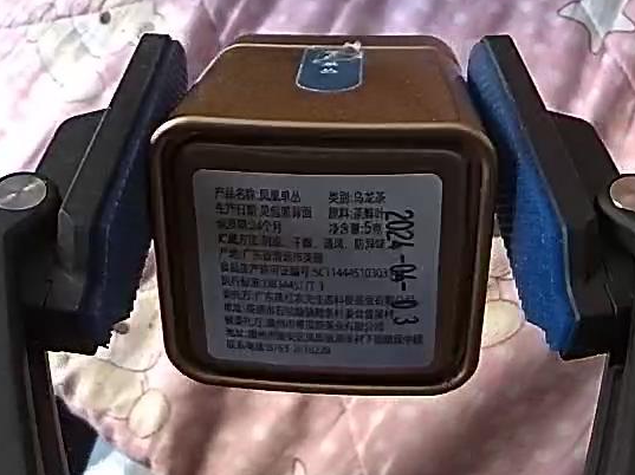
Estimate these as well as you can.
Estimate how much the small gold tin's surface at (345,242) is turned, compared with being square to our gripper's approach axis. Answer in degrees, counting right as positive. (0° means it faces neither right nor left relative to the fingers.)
-3
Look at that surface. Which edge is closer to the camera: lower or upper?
Upper
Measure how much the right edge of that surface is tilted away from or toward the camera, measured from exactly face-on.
Toward by 1°
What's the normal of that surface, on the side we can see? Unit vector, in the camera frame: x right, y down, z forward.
[-0.05, 0.40, -0.91]
